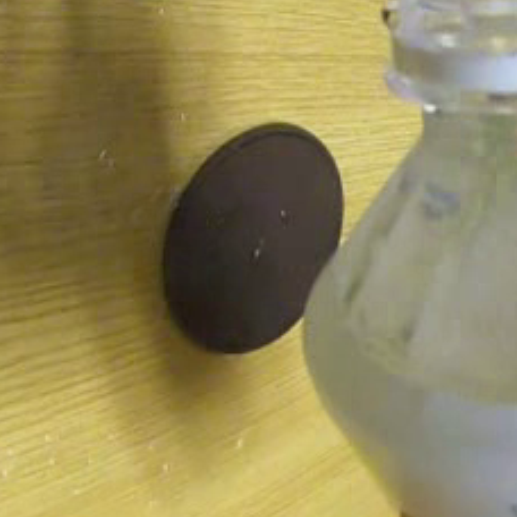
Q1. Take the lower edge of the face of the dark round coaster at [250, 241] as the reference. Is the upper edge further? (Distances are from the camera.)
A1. no

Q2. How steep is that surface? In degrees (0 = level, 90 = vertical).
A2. 3°

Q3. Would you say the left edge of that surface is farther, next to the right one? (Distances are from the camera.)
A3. no

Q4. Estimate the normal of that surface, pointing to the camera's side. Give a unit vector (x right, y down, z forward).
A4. x=0.71, y=0.37, z=-0.60

